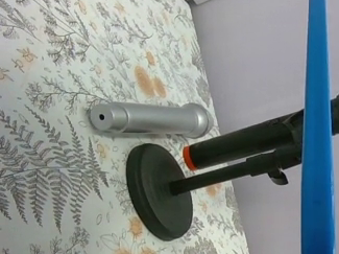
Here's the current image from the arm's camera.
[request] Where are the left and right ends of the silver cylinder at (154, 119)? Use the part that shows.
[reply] (90, 116) and (213, 122)
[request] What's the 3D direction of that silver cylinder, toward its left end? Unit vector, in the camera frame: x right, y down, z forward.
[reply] x=-0.48, y=0.01, z=-0.88
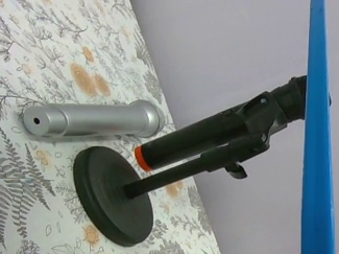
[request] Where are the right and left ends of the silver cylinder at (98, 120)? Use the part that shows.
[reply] (164, 119) and (22, 120)
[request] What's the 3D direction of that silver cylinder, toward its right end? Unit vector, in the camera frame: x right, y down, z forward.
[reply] x=0.42, y=-0.04, z=0.91
